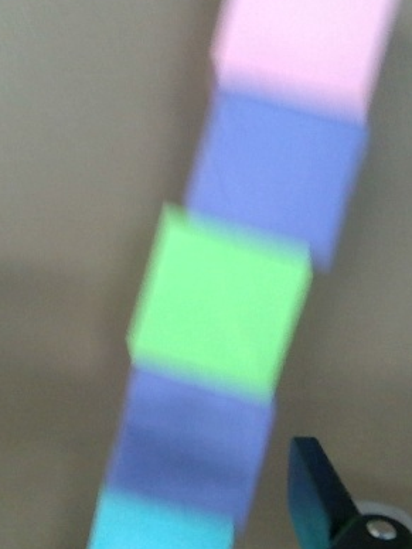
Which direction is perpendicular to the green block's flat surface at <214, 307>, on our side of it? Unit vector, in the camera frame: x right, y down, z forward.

[-0.04, 0.14, -0.99]

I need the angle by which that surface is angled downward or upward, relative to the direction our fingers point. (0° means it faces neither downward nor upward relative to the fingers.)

1 degree down

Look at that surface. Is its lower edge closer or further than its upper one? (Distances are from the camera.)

further

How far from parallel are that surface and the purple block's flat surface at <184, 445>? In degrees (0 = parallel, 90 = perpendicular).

1 degree

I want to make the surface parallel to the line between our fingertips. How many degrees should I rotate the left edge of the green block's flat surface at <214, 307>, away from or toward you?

turn it 7 degrees toward me

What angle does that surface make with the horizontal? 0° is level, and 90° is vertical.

3 degrees

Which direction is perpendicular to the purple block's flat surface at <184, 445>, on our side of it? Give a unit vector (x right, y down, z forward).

[-0.03, 0.13, -0.99]

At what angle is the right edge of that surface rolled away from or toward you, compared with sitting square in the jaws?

6 degrees toward

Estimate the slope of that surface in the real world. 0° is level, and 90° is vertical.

2 degrees

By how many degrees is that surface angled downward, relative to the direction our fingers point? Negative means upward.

0

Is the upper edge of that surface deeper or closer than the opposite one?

closer

